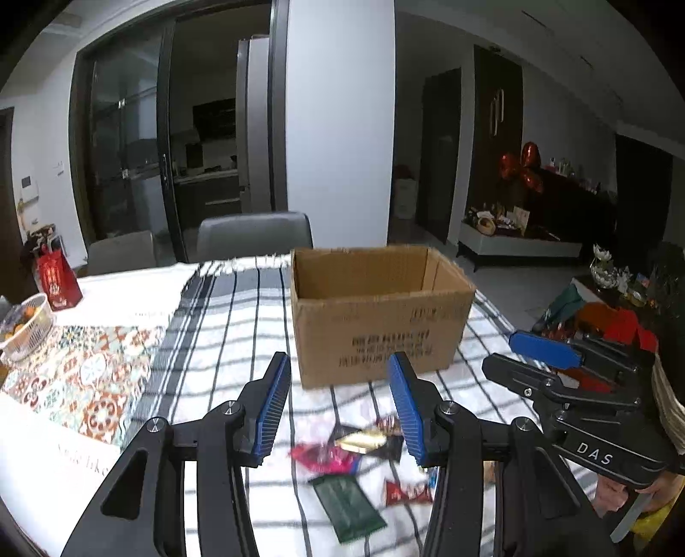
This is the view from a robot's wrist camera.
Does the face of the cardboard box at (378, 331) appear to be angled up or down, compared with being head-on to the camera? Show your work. Normal (right, down, forward): (0.15, 0.50, -0.86)
Result: Down.
